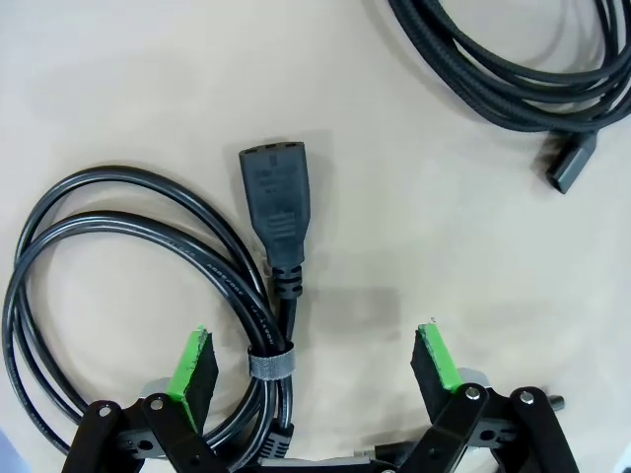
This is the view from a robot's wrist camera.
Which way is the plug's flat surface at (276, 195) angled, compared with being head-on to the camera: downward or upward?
Down.
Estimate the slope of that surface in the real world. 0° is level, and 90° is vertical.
6°.
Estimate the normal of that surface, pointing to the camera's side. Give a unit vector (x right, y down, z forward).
(0.15, 0.35, -0.92)
